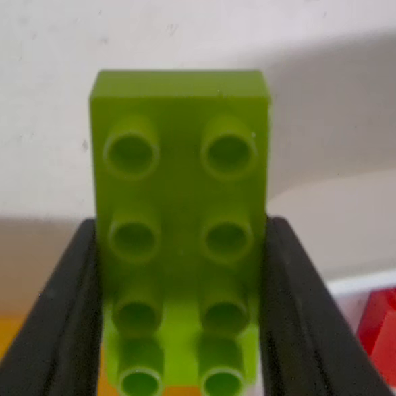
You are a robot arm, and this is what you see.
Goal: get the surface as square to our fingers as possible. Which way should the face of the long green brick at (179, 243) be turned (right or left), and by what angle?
turn it right by 1°

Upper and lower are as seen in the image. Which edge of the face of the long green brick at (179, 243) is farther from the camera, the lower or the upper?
lower

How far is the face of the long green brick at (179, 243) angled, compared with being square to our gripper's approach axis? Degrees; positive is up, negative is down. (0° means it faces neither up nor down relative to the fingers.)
14

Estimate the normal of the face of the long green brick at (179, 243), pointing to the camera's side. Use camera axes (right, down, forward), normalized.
[0.02, 0.58, -0.81]

